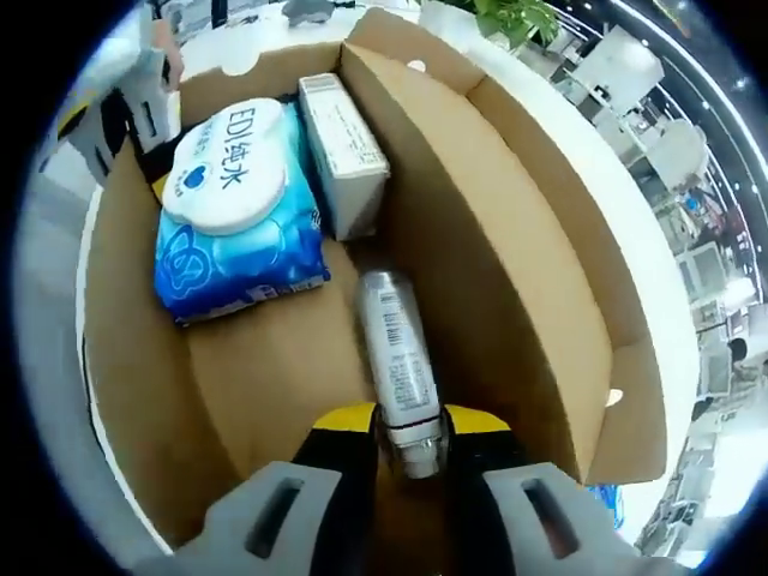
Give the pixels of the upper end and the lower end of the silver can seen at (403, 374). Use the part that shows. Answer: (382, 267) and (426, 478)
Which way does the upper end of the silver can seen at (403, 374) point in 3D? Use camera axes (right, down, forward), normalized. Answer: x=-0.18, y=-0.95, z=0.26
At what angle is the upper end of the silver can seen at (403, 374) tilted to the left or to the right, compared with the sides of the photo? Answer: 12 degrees to the left
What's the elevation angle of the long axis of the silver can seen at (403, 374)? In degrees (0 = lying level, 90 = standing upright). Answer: 2 degrees
